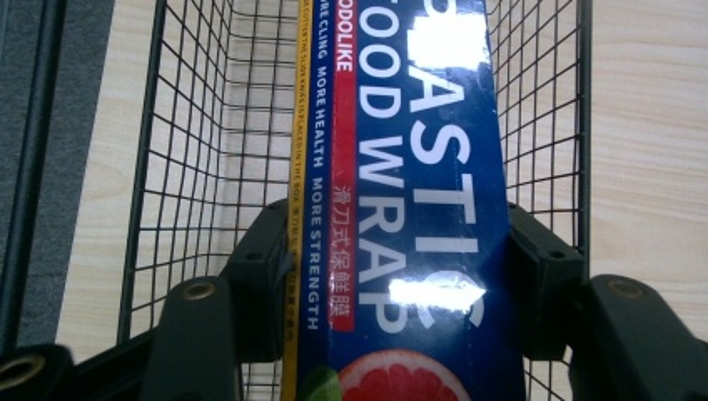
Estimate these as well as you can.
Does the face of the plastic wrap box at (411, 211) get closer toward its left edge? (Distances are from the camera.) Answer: yep
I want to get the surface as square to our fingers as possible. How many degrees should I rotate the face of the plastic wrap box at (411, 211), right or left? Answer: turn it 7° left
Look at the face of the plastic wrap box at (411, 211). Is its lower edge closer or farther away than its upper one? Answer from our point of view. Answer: closer
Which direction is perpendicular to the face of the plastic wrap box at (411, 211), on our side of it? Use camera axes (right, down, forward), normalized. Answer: (0.10, -0.26, -0.96)
